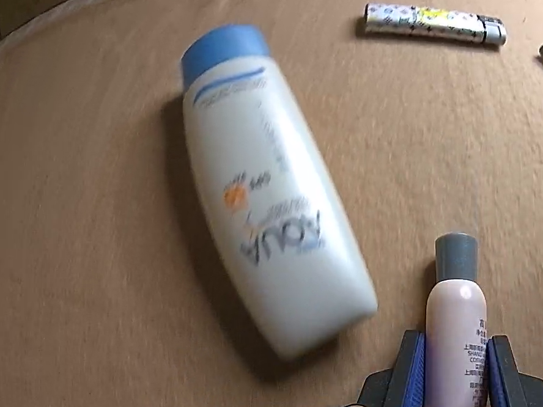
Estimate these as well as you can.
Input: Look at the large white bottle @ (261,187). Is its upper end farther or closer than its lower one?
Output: Farther.
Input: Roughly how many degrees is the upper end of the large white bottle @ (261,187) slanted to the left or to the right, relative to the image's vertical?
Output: Left by 20 degrees.
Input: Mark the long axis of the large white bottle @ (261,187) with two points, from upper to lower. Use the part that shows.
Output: (216,28) and (327,341)
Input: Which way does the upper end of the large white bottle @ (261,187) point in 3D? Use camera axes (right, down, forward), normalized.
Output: [-0.34, -0.84, 0.43]
